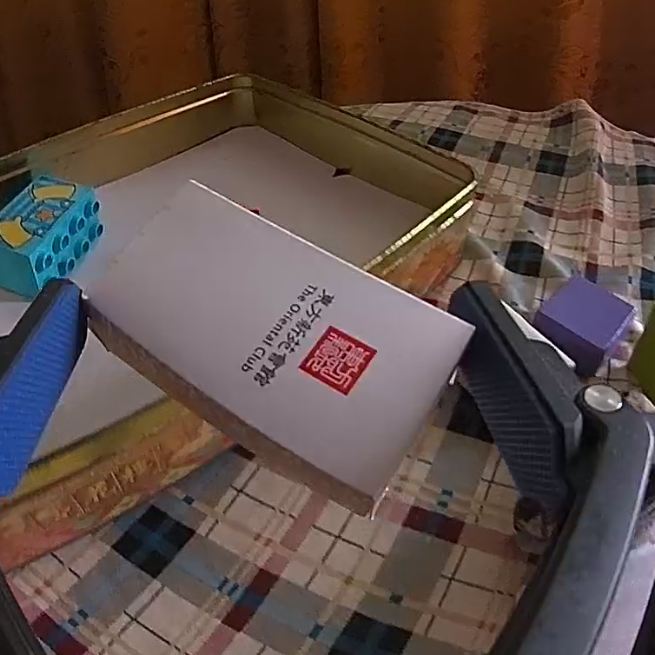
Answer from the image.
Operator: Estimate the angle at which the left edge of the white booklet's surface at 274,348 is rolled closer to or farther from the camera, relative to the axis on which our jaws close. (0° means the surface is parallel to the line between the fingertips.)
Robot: 7 degrees farther
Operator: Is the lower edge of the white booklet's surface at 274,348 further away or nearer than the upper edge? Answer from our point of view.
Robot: nearer
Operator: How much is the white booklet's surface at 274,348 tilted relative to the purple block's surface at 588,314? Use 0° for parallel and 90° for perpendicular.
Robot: 18 degrees
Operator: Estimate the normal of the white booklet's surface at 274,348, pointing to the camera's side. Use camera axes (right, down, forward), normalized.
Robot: x=-0.03, y=-0.39, z=-0.92
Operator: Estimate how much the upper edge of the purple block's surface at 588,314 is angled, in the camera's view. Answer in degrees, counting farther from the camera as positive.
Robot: 45
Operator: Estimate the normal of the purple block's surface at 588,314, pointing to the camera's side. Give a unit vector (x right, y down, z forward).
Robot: x=-0.02, y=-0.66, z=-0.75
